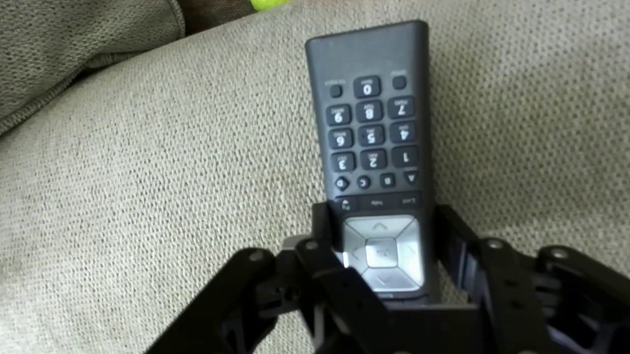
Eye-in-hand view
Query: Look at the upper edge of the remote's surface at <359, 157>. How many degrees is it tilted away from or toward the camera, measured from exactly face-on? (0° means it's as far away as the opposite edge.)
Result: toward by 4°
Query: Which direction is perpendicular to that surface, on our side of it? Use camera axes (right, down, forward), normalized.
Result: [-0.21, 0.11, -0.97]
